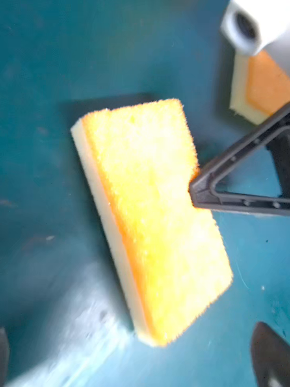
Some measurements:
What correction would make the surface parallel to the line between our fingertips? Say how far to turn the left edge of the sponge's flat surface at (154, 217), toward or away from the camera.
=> turn it away from the camera by 29 degrees
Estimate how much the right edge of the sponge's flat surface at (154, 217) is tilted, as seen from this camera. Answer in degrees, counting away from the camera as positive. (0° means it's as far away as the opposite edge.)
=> 35
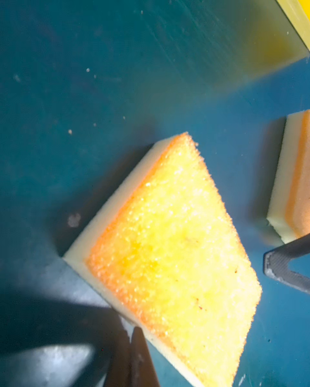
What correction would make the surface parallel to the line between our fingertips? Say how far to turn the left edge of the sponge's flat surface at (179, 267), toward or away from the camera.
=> turn it away from the camera by 33 degrees
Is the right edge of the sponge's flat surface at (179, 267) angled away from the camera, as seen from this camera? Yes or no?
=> yes
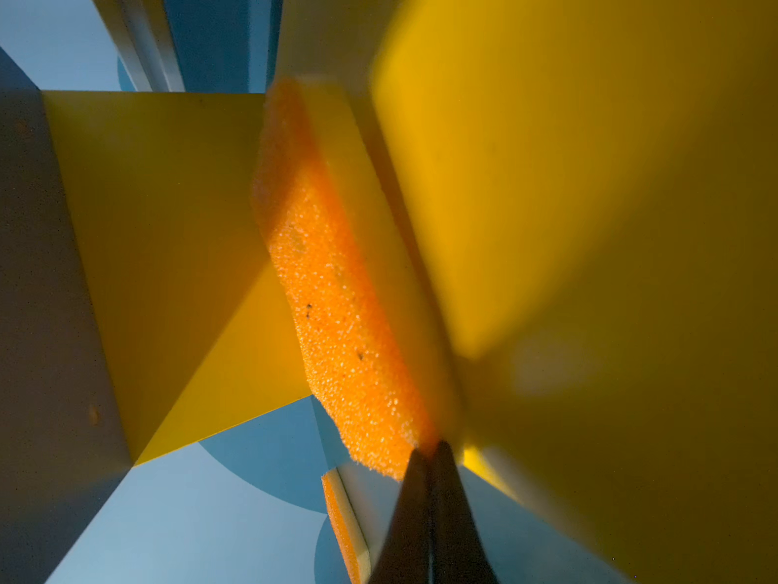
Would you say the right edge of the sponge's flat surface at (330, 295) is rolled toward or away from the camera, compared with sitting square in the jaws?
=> toward
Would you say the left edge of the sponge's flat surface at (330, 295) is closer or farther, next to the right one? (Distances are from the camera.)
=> farther
